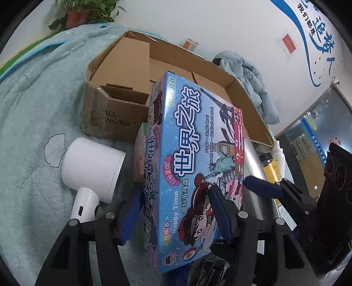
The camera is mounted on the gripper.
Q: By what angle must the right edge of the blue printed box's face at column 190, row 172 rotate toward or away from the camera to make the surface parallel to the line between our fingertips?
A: turn it 32° toward the camera
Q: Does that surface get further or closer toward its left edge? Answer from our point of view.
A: closer
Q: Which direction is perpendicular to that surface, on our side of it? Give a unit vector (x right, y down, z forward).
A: x=0.55, y=-0.15, z=-0.82
